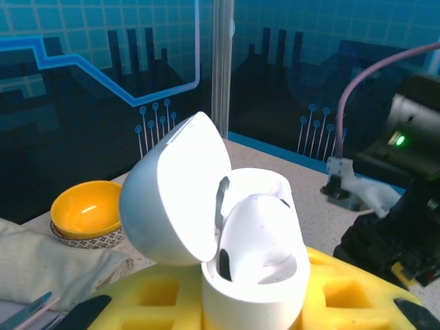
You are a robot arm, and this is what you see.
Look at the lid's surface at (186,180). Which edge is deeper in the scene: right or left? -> Right.
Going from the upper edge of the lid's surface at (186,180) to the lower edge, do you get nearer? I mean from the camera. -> Yes.
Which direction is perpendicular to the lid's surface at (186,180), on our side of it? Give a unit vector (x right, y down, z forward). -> [0.88, -0.41, -0.25]
